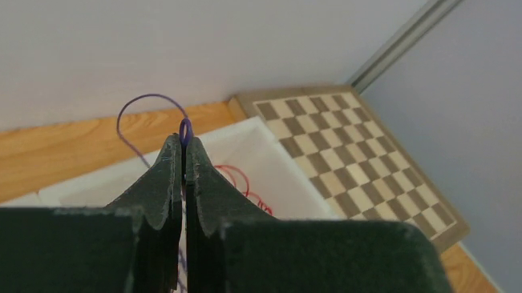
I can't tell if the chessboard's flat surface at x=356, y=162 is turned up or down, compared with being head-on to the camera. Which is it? up
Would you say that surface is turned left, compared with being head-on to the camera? no
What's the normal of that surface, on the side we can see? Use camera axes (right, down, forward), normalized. (0.52, -0.55, -0.65)
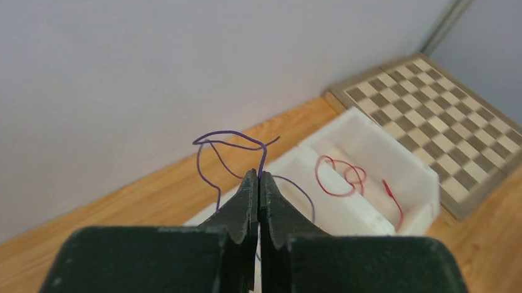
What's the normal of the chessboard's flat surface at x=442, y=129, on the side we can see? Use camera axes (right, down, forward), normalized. (0.14, -0.56, -0.82)
